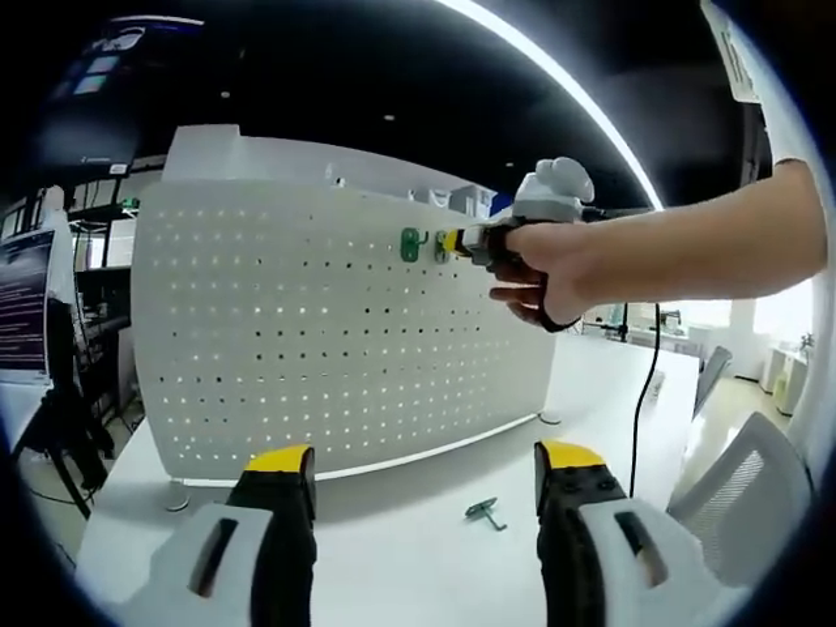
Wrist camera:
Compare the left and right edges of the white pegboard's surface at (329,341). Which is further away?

Right

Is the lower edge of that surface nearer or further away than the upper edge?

Further away

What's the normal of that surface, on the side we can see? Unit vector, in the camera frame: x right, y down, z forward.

[0.51, 0.12, -0.85]

